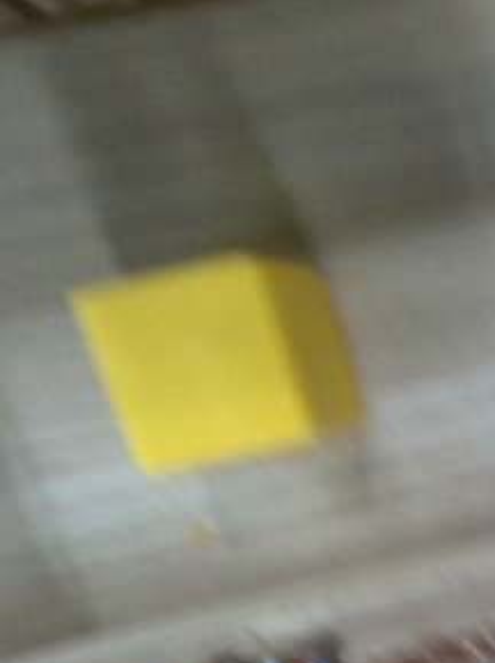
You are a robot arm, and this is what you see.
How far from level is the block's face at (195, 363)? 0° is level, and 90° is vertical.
2°
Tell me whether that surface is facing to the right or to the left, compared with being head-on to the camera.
Left
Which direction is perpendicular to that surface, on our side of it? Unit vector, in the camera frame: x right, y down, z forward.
[-0.40, -0.01, -0.92]
